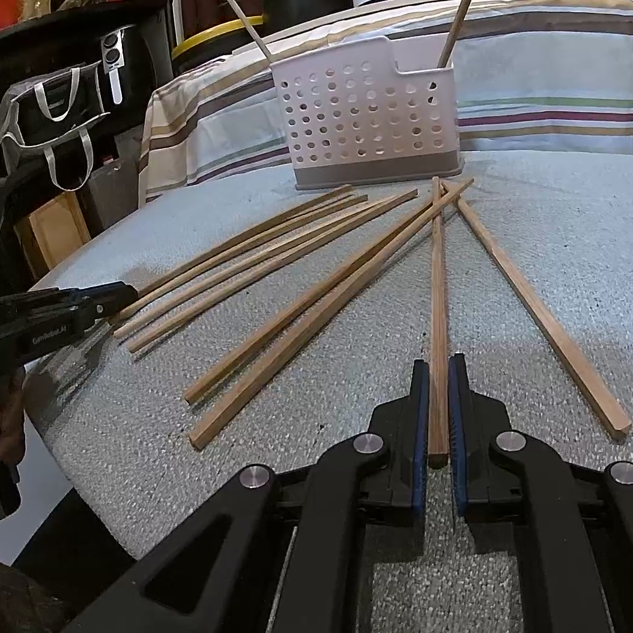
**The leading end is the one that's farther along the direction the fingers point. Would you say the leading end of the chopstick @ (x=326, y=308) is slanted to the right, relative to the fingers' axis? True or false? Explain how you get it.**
Ends: right (x=471, y=178); left (x=192, y=445)
Axis, left to right (right, down, forward): (0.63, -0.60, 0.49)
Fingers: (0.30, -0.35, 0.89)
Result: True.

